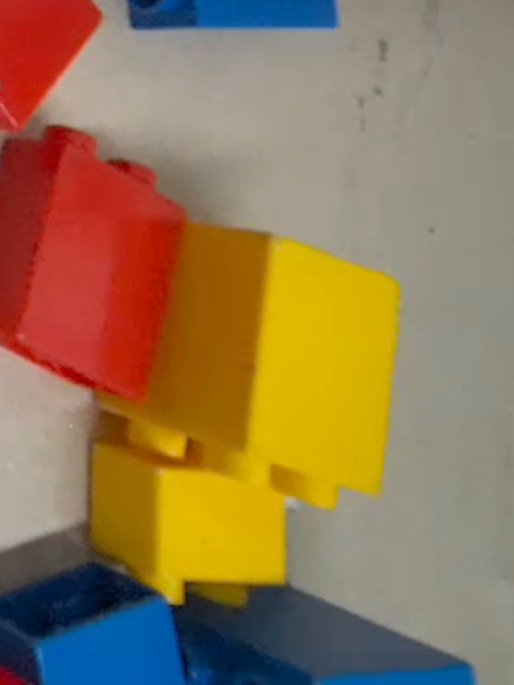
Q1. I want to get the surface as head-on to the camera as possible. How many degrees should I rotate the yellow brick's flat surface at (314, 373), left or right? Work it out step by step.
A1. Normal (right, down, forward): x=0.77, y=0.11, z=-0.63
Result: turn it left by 52 deg

